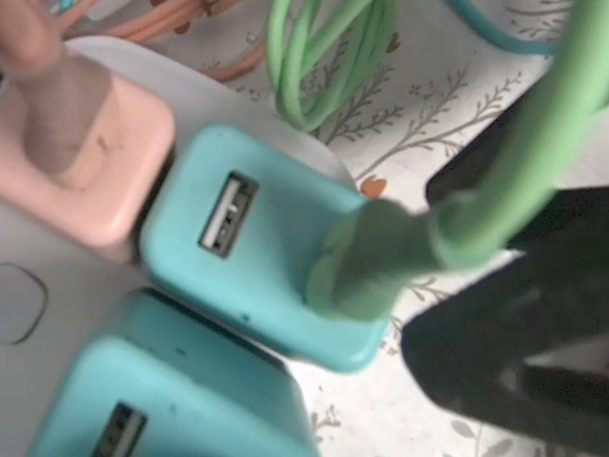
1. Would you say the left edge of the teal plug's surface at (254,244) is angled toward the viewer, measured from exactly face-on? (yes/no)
yes
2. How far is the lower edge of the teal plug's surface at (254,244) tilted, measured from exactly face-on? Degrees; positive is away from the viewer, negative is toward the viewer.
-4
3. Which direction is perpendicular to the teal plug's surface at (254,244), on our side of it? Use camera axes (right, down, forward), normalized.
x=0.24, y=-0.10, z=-0.97
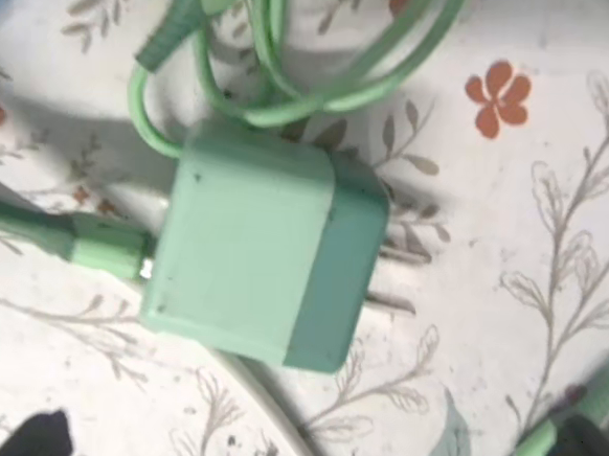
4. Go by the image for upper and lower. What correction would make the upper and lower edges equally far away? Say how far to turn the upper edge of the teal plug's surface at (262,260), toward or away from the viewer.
turn it 23° away from the viewer
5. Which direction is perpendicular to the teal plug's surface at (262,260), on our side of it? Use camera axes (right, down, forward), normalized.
x=0.06, y=0.35, z=-0.94
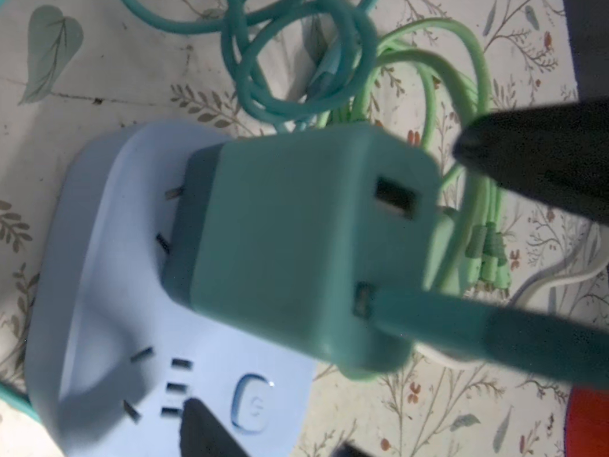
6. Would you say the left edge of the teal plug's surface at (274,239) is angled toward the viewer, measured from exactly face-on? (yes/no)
no
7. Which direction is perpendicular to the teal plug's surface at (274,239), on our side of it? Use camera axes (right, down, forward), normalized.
x=-0.58, y=-0.22, z=-0.78
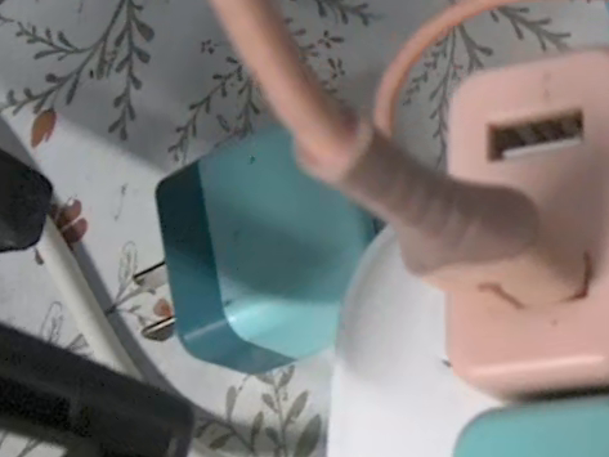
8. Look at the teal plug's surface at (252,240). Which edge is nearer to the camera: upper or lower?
lower
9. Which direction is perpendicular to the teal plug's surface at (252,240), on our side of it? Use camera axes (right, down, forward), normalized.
x=-0.56, y=-0.32, z=-0.77
